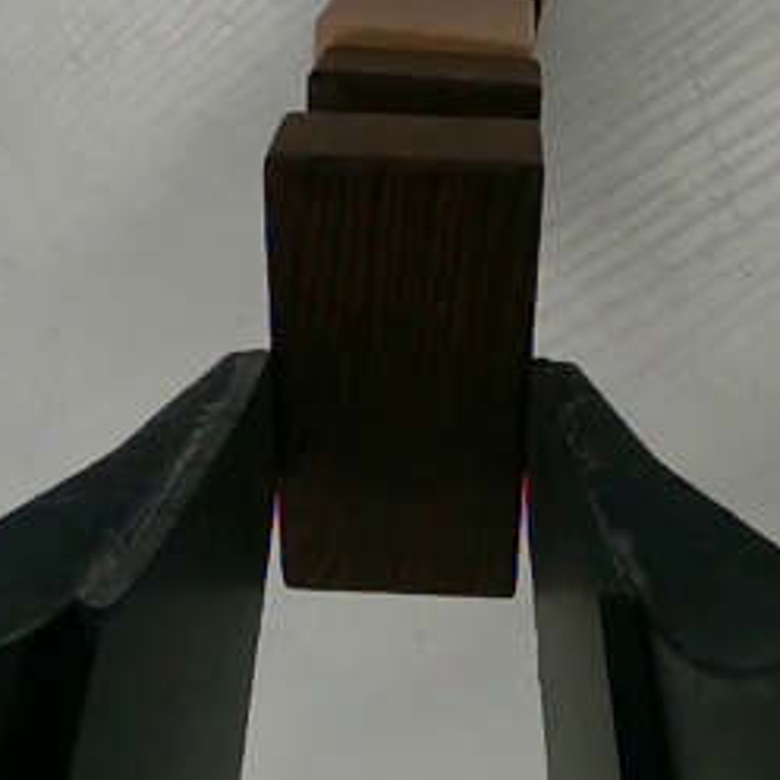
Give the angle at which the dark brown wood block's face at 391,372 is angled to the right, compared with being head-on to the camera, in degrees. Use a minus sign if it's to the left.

-6

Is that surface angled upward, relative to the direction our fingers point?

Yes

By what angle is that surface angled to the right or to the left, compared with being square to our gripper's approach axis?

Left by 3 degrees

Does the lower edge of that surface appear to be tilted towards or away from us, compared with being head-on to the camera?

Away

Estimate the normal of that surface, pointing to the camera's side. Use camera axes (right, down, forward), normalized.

x=-0.10, y=0.51, z=-0.85

